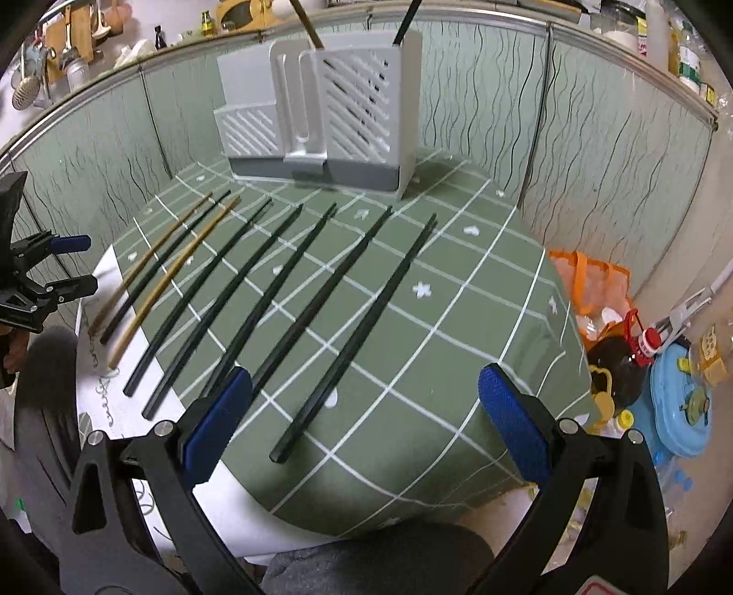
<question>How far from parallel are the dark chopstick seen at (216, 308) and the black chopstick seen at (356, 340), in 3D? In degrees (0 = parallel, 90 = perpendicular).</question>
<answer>8°</answer>
